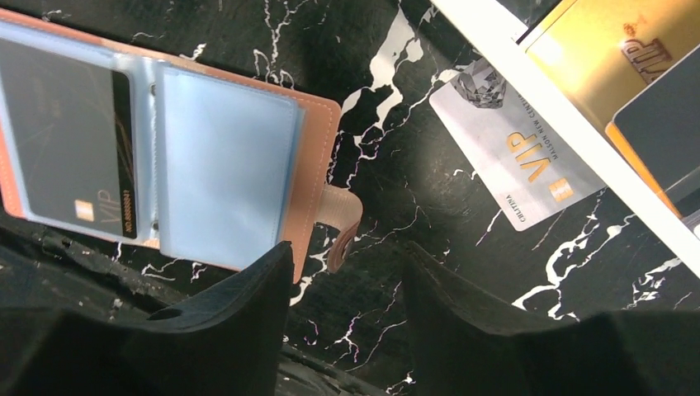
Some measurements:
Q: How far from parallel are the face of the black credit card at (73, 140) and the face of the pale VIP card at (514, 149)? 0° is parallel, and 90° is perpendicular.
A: 0 degrees.
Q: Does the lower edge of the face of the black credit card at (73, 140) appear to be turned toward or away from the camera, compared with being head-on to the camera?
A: Away.
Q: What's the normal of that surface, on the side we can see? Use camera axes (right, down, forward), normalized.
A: [-0.07, 0.48, -0.88]
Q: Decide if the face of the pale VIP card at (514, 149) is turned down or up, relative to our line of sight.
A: Down.
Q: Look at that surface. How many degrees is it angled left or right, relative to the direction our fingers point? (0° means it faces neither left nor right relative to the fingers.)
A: Left by 5 degrees.
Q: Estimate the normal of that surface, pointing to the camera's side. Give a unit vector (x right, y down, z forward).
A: [-0.06, 0.47, -0.88]
